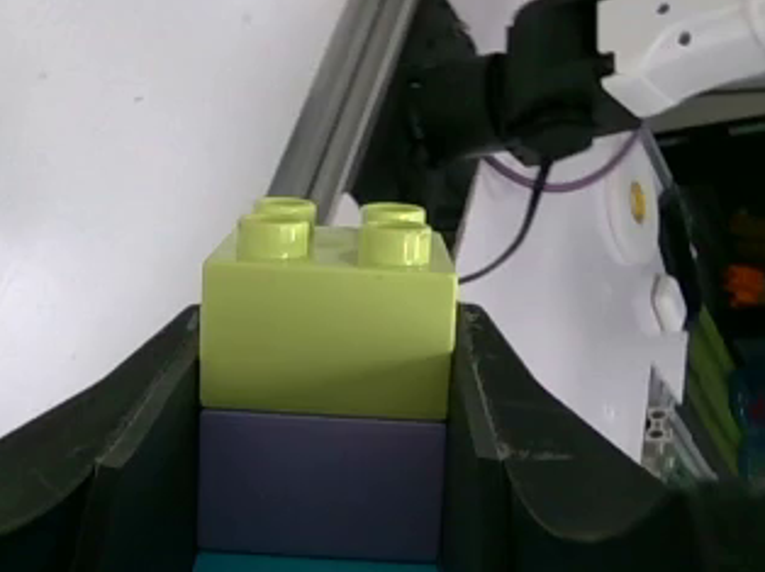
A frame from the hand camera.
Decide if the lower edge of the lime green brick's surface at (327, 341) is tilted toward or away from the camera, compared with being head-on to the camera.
away
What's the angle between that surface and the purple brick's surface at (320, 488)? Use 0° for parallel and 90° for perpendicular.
2°
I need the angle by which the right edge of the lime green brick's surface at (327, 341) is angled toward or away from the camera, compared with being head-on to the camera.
toward by 3°
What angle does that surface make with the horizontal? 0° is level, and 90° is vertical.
58°
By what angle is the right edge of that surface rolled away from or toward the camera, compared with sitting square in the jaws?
toward by 2°
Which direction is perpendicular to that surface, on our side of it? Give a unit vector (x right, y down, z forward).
x=0.00, y=0.14, z=-0.99
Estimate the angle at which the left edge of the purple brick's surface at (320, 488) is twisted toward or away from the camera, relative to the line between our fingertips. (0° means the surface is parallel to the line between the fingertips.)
away by 2°
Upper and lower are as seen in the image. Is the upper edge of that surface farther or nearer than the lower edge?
nearer
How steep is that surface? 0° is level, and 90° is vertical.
57°
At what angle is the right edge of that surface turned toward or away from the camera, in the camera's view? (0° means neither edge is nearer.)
toward by 4°
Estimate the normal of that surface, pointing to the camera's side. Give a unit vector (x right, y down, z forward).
x=0.00, y=0.11, z=-0.99
